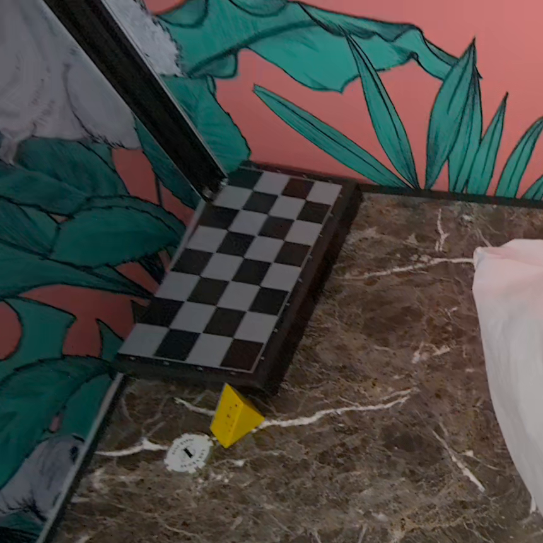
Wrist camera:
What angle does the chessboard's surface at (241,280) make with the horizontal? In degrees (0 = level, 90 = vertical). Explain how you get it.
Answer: Normal (right, down, forward): (-0.37, -0.59, -0.72)
Up: (-0.38, -0.60, -0.70)
Result: 1 degree
